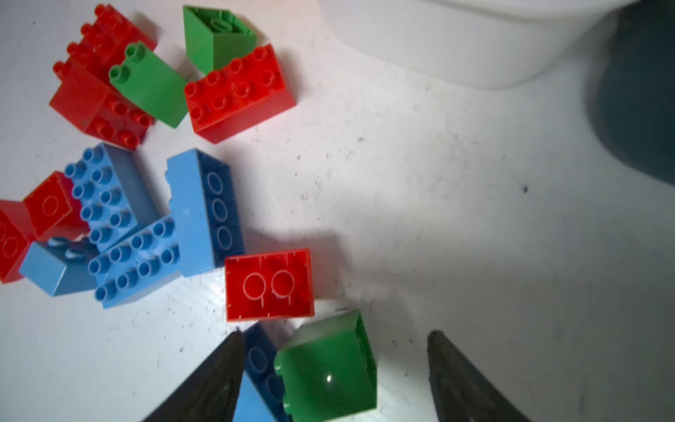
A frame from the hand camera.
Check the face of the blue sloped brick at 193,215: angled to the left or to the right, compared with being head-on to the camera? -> Left.
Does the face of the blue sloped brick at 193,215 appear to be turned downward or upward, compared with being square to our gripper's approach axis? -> Up.
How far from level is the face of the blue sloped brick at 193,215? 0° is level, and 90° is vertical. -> 1 degree.
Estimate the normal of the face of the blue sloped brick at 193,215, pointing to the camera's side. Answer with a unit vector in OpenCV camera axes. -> x=-0.18, y=-0.11, z=-0.98
